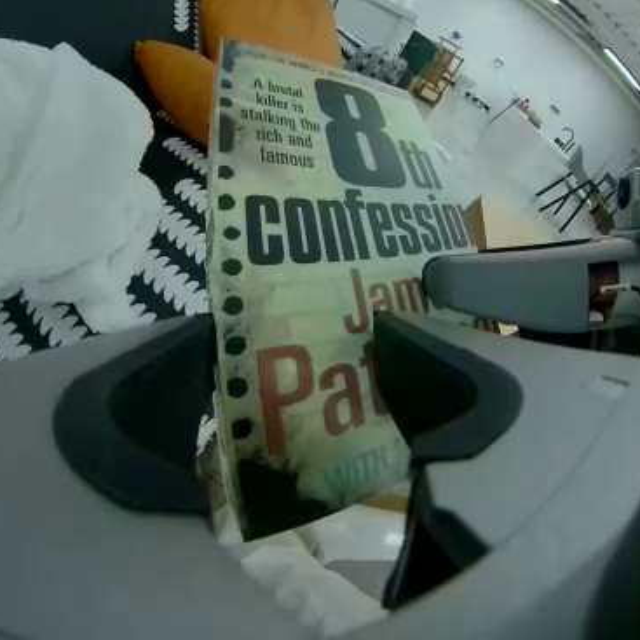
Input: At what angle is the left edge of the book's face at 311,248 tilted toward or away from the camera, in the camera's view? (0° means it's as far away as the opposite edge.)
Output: 26° toward the camera
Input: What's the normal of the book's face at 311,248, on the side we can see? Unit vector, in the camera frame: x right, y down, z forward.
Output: x=0.46, y=-0.03, z=-0.89
